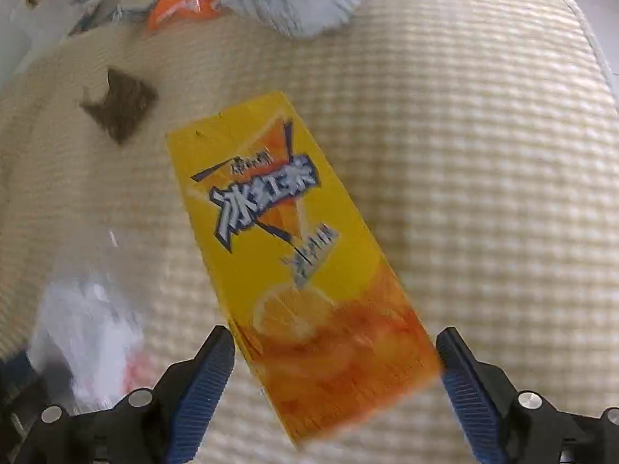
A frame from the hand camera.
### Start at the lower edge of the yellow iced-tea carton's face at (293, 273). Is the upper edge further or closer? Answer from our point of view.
further

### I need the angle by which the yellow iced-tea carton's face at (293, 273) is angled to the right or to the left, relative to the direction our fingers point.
6 degrees right

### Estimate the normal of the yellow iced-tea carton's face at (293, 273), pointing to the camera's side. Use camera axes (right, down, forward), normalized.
x=0.02, y=-0.43, z=-0.90

